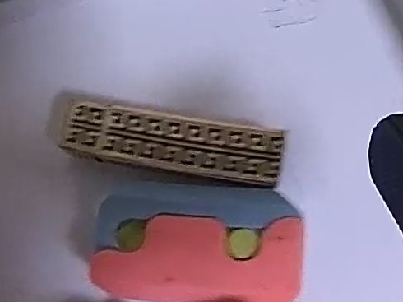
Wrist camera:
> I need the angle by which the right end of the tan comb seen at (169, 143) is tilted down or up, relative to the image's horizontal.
11° down
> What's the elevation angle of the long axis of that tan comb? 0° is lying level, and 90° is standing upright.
0°
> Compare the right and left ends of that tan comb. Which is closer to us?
right
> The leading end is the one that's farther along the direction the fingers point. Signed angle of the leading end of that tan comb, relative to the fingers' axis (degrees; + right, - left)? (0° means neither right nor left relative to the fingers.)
-74
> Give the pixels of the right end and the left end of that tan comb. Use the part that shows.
(283, 162) and (56, 119)
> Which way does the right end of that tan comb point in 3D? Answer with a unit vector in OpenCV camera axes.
(0.98, 0.18, -0.11)
